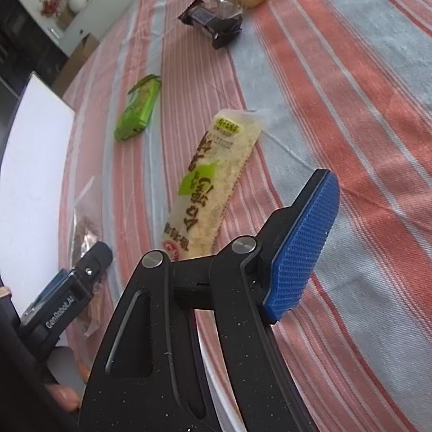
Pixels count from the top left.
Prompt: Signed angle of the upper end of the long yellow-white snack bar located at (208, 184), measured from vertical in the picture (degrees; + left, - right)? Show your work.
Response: Ends: upper (244, 107); lower (180, 263)
Result: -22

